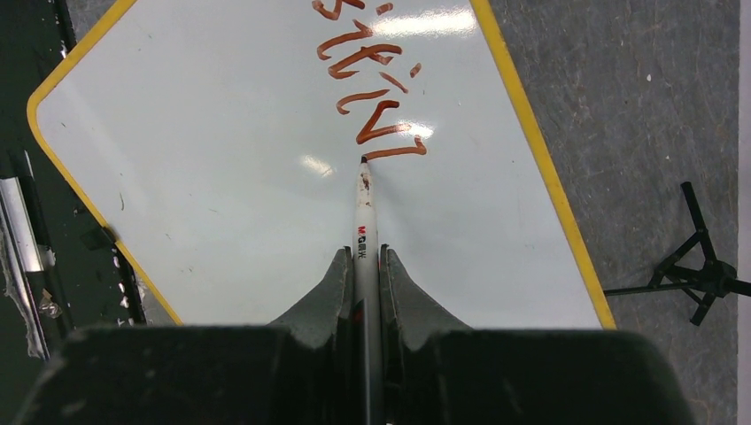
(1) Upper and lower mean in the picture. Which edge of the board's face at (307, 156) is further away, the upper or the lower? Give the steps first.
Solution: Normal (right, down, forward): [-0.29, 0.42, -0.86]
Result: The lower edge.
